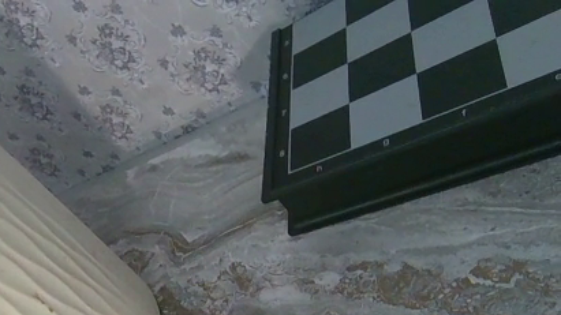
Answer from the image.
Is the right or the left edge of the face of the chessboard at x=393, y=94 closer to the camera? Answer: right
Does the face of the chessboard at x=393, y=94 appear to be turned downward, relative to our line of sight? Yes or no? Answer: no
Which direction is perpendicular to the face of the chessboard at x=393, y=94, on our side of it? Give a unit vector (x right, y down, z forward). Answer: [-0.47, -0.63, -0.62]
